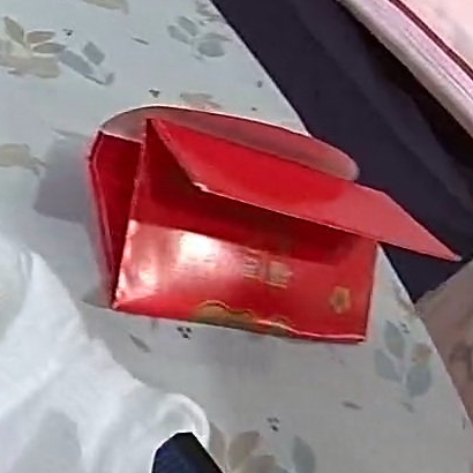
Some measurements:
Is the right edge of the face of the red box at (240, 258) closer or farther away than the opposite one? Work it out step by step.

Normal (right, down, forward): (0.51, 0.01, -0.86)
Result: farther away

